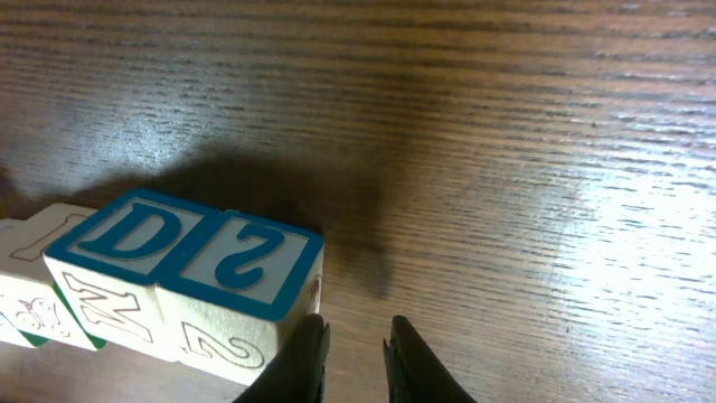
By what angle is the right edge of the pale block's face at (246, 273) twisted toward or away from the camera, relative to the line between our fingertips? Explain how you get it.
Normal (right, down, forward): x=0.08, y=-0.79, z=-0.61
Line between the fingertips: x=1.00, y=0.01, z=0.00
Result: 4 degrees away.

